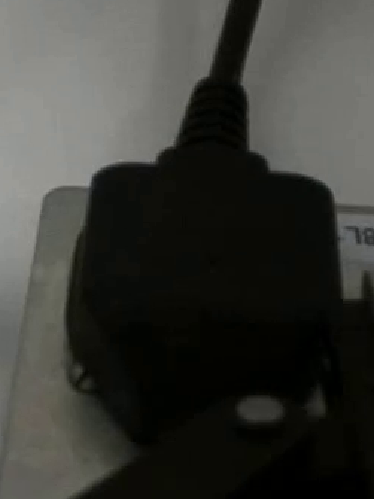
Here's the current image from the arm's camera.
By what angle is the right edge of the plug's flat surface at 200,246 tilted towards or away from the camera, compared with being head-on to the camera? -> 7° away
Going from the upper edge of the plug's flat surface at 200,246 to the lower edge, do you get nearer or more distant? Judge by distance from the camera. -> nearer
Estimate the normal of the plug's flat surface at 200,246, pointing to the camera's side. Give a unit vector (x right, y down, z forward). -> x=0.08, y=-0.63, z=-0.78
